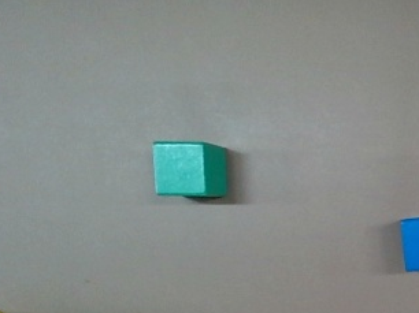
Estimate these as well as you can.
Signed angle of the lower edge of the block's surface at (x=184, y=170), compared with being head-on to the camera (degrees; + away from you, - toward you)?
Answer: -3
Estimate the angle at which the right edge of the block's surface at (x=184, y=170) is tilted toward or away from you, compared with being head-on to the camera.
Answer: 24 degrees toward.
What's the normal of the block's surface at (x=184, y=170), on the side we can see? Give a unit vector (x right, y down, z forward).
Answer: x=-0.37, y=-0.07, z=-0.93
